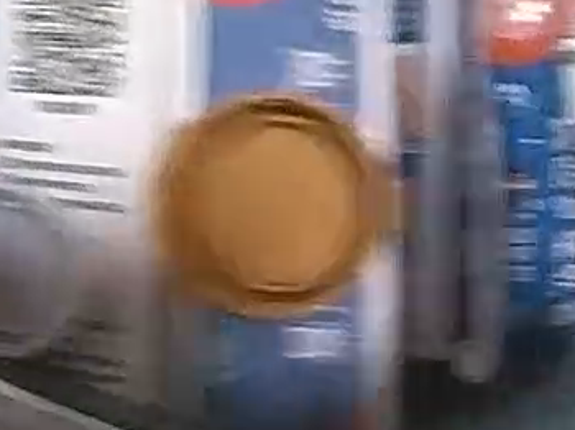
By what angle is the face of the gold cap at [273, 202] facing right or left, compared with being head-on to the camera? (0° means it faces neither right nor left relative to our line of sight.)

left by 4 degrees

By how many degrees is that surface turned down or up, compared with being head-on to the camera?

down by 1 degree

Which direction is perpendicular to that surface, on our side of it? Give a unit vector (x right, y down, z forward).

(-0.05, 0.02, -1.00)

